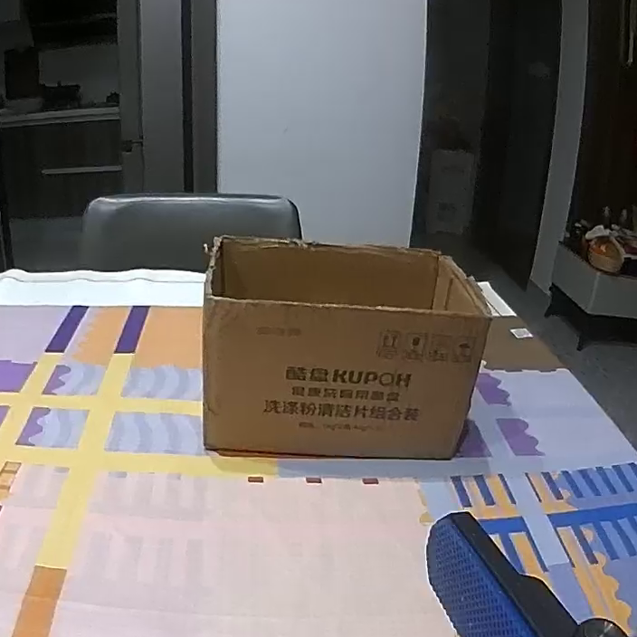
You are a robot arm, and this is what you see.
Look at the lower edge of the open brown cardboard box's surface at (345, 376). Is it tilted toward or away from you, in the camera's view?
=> away from me
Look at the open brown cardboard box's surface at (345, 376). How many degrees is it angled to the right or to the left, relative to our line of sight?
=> 7° to the right
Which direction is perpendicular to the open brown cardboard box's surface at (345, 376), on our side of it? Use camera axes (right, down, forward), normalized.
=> [0.06, 0.46, -0.89]
